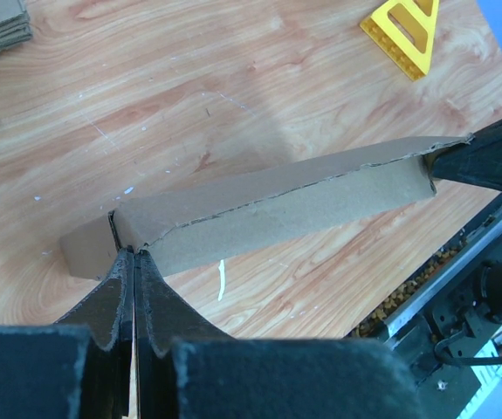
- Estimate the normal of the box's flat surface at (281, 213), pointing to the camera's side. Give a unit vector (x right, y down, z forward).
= [0.60, -0.02, -0.80]
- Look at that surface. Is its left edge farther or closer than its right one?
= Closer
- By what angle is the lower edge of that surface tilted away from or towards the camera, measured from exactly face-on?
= 1° towards the camera
